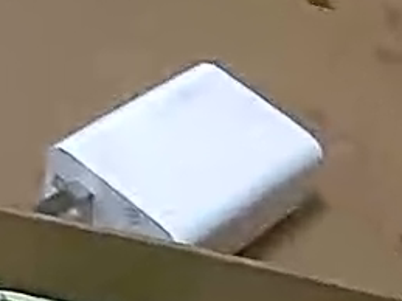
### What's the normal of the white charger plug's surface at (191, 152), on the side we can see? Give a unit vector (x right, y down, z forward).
x=0.20, y=-0.69, z=-0.70

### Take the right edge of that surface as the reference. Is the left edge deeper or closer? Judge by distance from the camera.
Closer.

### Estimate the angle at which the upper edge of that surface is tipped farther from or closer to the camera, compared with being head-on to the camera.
Farther from the camera by 45 degrees.

